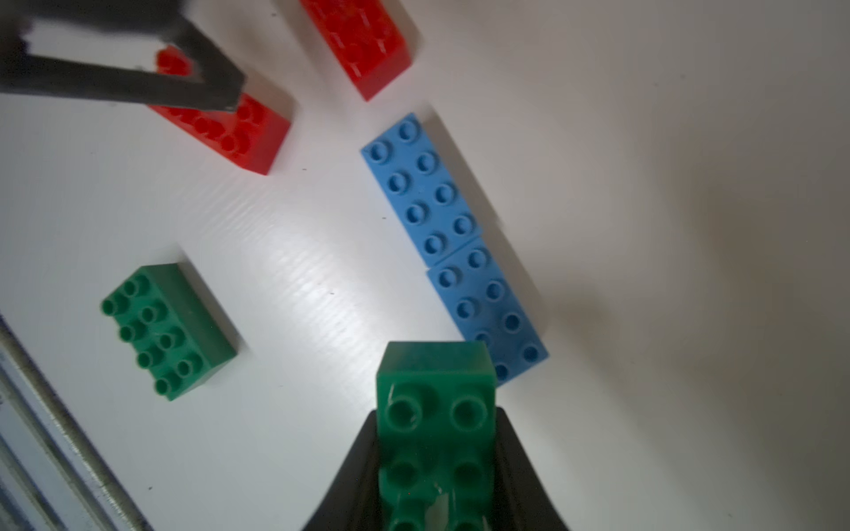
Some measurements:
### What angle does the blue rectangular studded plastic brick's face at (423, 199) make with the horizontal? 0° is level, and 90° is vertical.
1°

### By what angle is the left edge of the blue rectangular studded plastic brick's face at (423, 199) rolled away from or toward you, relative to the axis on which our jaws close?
away by 4°

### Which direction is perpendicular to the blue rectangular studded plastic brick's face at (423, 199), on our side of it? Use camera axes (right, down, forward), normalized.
x=-0.09, y=0.09, z=-0.99

